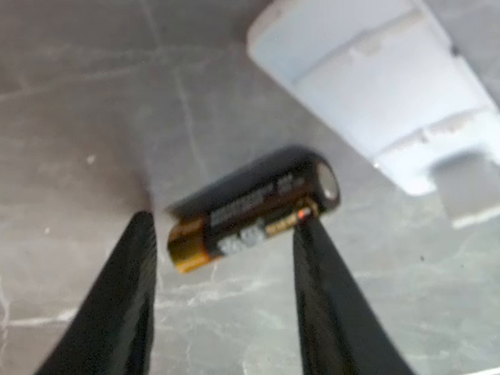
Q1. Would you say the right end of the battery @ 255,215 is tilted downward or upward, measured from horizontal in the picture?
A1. up

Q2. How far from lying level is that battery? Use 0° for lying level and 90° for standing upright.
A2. 5°

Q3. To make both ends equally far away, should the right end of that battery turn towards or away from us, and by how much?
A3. turn it 32° away from us

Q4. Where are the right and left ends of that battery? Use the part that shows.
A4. 334,173 and 170,259

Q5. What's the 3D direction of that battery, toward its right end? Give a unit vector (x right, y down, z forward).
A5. x=0.78, y=-0.38, z=-0.50

